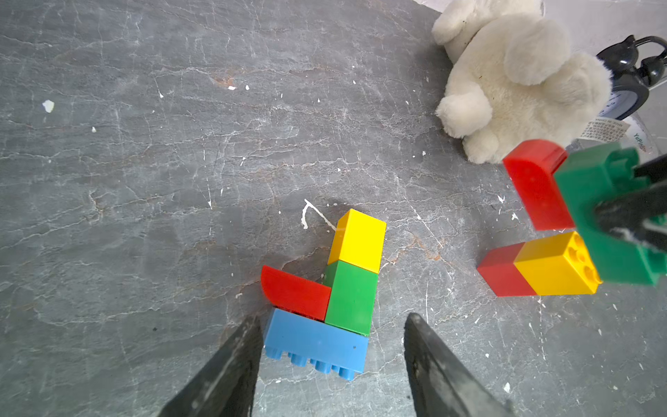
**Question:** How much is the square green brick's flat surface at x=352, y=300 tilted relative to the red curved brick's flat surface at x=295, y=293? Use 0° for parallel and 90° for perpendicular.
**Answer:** 1 deg

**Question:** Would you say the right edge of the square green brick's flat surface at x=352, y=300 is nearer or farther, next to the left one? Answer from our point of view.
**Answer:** farther

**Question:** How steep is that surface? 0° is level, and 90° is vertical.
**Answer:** 1 deg

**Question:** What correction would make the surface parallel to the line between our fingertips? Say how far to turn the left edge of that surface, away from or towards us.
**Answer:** turn it away from us by 17 deg

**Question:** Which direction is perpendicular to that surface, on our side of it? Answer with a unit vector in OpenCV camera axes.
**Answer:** [0.29, -0.32, -0.90]

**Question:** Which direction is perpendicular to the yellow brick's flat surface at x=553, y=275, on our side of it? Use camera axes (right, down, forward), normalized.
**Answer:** [-0.76, 0.48, -0.43]

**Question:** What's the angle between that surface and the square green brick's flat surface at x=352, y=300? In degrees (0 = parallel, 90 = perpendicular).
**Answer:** 90 deg

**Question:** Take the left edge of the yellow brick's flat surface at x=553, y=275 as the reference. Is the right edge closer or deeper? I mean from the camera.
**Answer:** closer

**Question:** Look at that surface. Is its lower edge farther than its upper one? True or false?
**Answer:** true

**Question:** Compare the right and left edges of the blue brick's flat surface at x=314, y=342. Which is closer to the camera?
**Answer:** left

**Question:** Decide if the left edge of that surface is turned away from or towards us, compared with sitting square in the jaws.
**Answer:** towards

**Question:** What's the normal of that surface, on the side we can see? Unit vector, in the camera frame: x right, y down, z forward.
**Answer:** [0.29, -0.30, -0.91]

